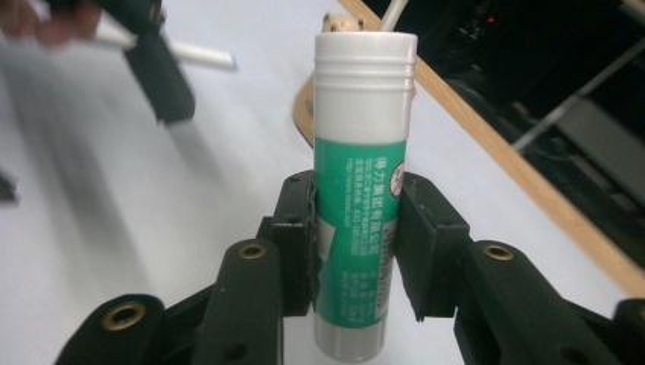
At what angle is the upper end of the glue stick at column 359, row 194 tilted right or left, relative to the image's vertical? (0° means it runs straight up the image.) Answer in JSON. {"direction": "right", "degrees": 2}
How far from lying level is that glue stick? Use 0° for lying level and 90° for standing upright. 50°
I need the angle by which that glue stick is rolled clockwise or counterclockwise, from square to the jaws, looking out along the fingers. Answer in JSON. {"direction": "none", "degrees": 0}
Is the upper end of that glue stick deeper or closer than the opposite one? Closer
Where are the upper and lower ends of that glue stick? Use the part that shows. column 365, row 32 and column 352, row 362
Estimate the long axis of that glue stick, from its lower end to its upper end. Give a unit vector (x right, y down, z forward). (0.01, -0.96, -0.29)
